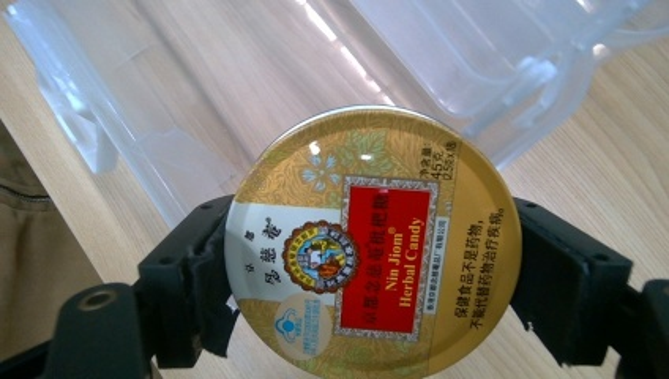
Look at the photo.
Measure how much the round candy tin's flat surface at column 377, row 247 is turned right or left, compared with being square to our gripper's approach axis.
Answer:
Left by 4 degrees.
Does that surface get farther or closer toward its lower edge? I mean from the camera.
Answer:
Farther.
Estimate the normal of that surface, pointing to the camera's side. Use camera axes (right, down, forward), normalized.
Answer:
x=-0.06, y=0.17, z=-0.98
